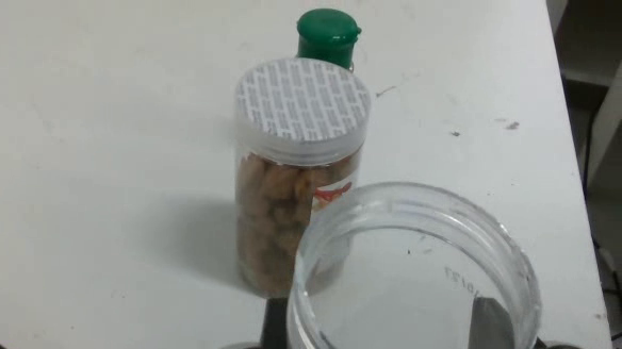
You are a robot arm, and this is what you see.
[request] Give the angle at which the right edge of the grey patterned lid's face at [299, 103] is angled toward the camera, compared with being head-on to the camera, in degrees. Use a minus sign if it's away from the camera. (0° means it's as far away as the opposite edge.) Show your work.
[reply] Normal (right, down, forward): (0.07, -0.73, -0.68)
Result: -5
